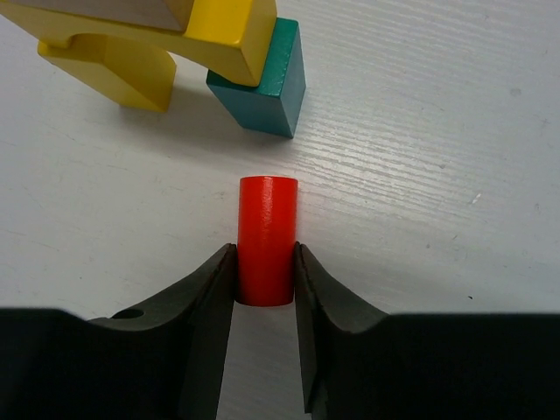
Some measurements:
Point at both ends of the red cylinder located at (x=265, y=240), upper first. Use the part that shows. (x=267, y=176) and (x=263, y=306)
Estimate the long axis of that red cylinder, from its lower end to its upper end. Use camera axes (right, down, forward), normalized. x=0.04, y=-1.00, z=0.01
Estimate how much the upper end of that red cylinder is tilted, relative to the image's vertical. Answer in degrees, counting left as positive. -2
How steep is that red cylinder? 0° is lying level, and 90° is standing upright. 2°.
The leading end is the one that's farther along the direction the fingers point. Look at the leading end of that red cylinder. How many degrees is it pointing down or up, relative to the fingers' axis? Up by 40°.
